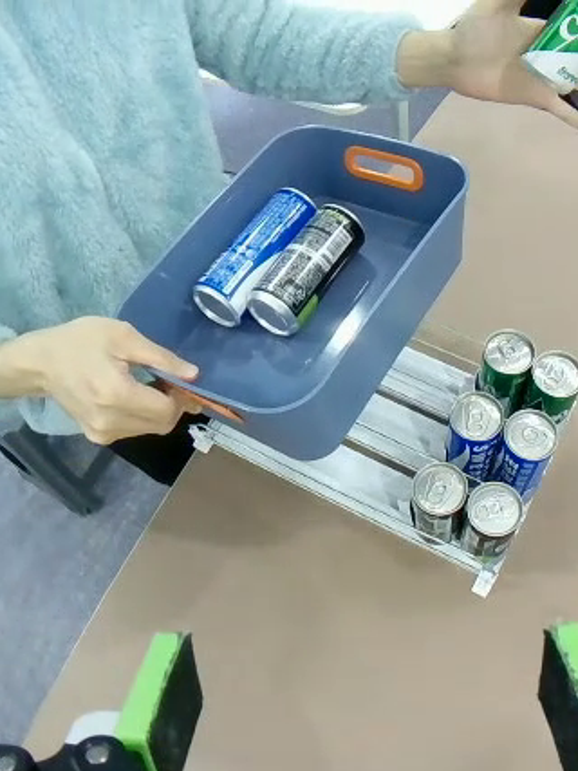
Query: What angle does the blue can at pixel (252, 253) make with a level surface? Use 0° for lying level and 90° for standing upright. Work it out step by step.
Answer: Ends: upper (300, 192); lower (205, 315)
Axis, lower to upper (right, down, forward): x=0.53, y=-0.80, z=0.28
Up: x=-0.17, y=-0.47, z=-0.87
Result: 2 deg
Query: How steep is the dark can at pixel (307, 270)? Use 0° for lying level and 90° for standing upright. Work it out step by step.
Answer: Ends: lower (264, 328); upper (350, 213)
Axis, upper to lower (right, down, forward): x=-0.55, y=0.80, z=-0.24
Up: x=-0.17, y=-0.47, z=-0.87
Result: 4 deg
